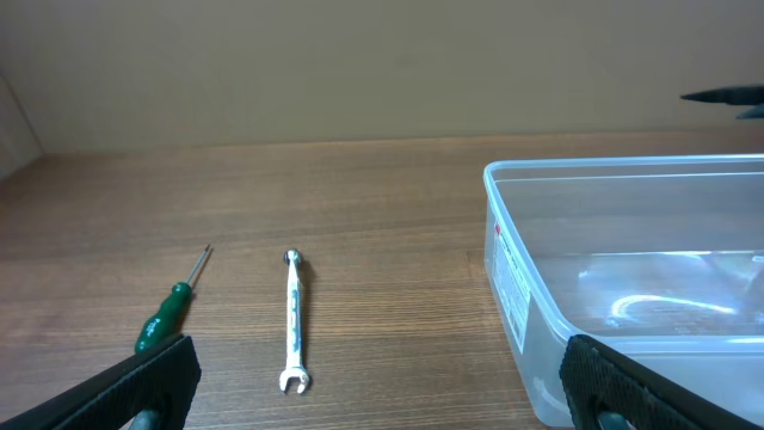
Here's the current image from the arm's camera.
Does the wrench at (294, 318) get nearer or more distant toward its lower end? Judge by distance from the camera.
Nearer
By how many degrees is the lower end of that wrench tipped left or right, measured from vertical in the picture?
0°
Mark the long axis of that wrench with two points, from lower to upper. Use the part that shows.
(294, 394) and (293, 248)
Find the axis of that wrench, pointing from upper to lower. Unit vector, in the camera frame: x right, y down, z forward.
x=0.17, y=0.68, z=-0.72
